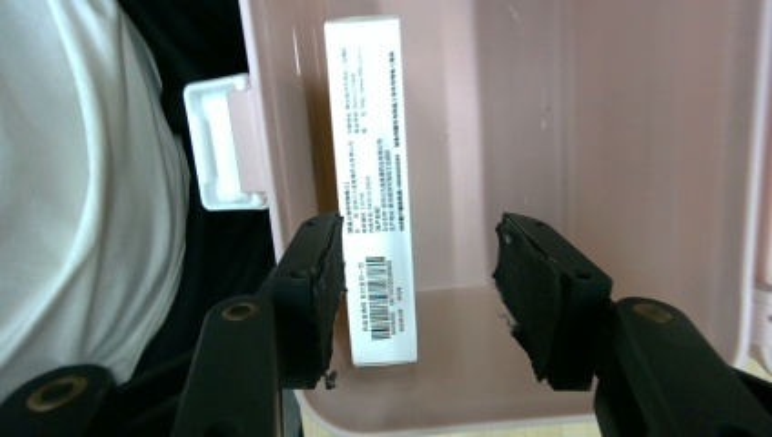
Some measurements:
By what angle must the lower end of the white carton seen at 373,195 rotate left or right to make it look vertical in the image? Turn it left by 5 deg.
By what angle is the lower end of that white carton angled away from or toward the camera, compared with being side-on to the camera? Away by 7 deg.
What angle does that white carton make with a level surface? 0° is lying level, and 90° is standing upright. 1 deg.
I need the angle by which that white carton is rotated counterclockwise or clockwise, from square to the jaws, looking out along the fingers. Counterclockwise by 5 deg.
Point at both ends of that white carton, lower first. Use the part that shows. 387,365 and 358,17
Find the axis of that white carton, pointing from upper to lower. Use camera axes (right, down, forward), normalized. x=0.08, y=0.98, z=0.17
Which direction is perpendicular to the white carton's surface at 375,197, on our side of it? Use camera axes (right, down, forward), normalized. x=0.02, y=0.17, z=-0.99
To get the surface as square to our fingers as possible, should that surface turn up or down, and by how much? Turn it down by 8 deg.
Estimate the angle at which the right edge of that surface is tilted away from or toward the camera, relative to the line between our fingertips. 0 deg.
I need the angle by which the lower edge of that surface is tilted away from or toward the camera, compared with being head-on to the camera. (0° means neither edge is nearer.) Away by 7 deg.
